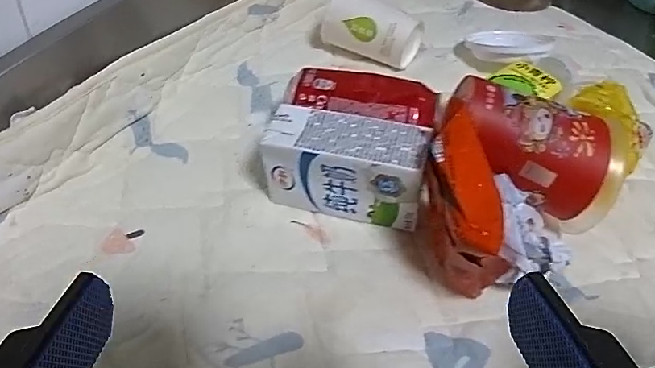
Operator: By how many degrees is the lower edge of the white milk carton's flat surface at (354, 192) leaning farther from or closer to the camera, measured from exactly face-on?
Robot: 50° farther from the camera.
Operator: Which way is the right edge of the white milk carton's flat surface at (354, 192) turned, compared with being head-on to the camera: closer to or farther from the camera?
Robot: Closer to the camera.
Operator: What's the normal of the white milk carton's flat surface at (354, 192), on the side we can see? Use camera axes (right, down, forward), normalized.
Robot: [-0.30, 0.73, -0.62]
